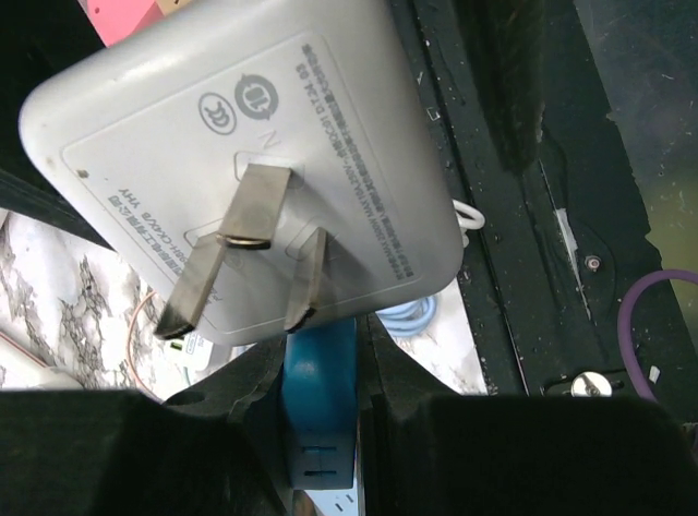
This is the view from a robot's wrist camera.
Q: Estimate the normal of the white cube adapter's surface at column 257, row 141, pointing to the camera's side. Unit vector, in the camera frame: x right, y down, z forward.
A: [-0.01, 0.62, -0.79]
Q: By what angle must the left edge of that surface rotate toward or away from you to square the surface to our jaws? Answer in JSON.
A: {"turn": "none", "degrees": 0}
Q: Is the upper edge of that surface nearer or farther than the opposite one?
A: nearer
